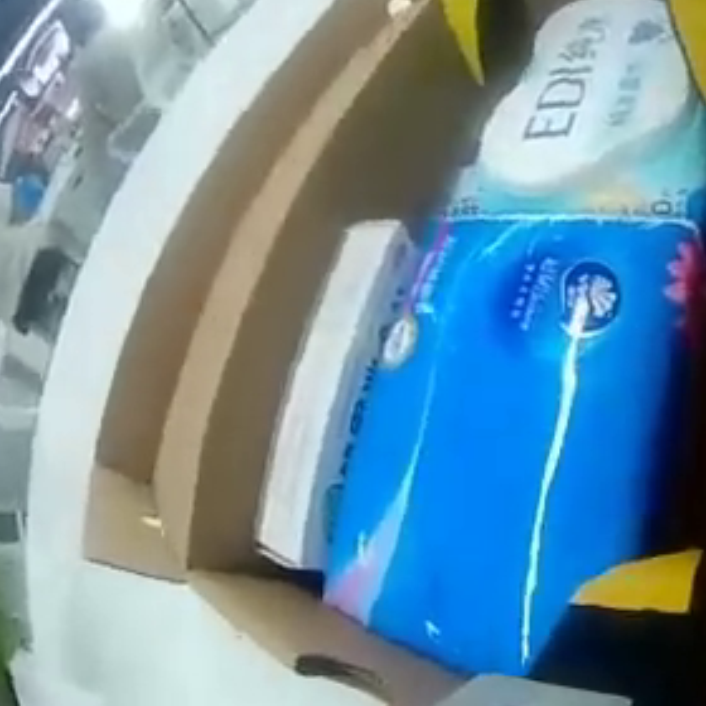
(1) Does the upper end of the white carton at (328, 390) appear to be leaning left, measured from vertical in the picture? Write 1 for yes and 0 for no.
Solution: 0
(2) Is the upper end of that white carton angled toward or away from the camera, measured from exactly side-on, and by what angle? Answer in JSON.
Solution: {"direction": "away", "degrees": 7}
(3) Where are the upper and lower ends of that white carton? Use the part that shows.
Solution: (397, 221) and (286, 566)
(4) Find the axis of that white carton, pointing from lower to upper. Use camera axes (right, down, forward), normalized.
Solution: x=0.37, y=-0.91, z=0.19
